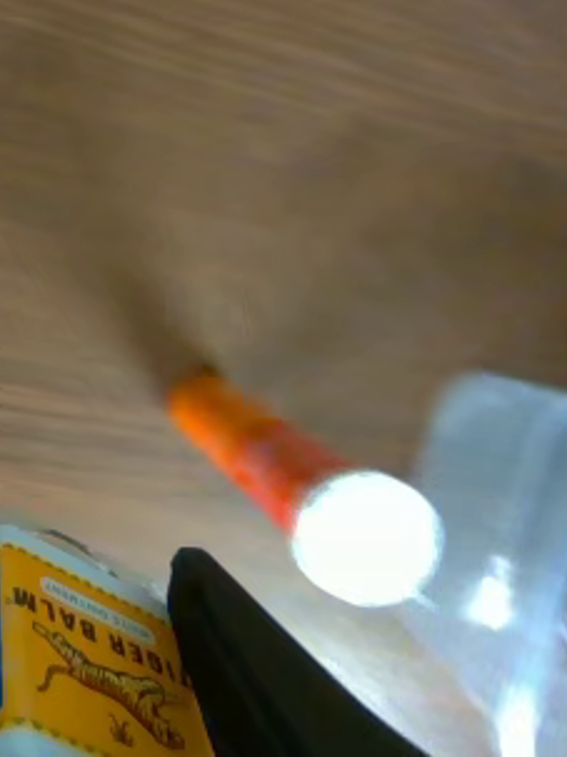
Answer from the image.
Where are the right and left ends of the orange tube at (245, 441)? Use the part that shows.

(317, 504) and (178, 382)

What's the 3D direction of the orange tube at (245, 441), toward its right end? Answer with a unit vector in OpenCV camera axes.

x=0.37, y=0.22, z=-0.90

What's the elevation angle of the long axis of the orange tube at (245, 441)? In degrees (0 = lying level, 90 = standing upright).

89 degrees

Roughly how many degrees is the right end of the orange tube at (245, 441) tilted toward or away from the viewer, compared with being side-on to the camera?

65 degrees toward the viewer

